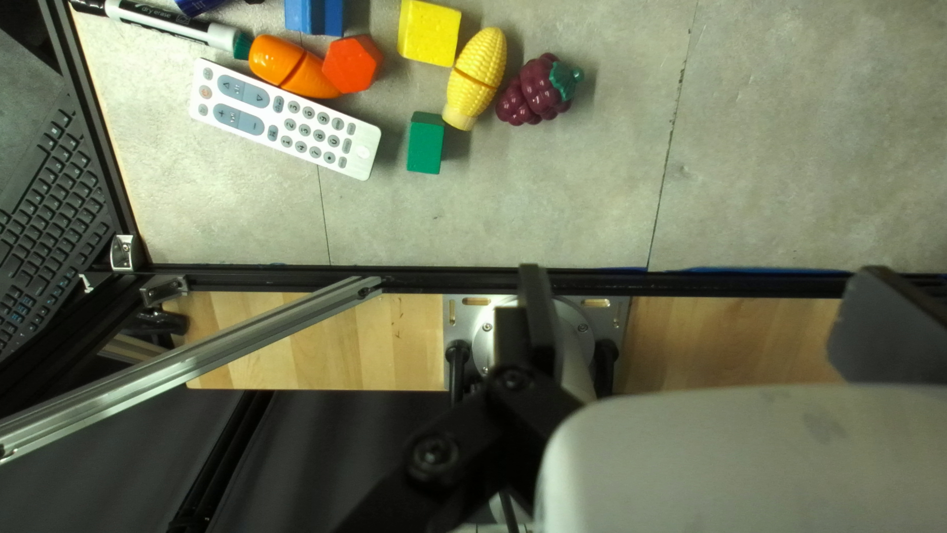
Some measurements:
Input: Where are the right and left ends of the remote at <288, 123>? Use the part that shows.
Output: <375, 158> and <188, 83>
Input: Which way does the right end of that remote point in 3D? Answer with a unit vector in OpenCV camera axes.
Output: [0.92, 0.35, 0.15]
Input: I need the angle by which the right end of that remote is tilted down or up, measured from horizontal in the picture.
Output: 22° down.
